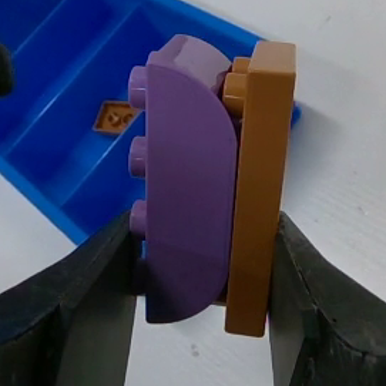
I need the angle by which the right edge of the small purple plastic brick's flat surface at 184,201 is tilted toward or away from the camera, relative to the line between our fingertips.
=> Toward the camera by 4°
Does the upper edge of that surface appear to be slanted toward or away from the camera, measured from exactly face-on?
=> Toward the camera
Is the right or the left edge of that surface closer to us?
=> The right edge
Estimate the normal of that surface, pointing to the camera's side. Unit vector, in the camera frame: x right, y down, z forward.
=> (-0.13, 0.40, -0.91)
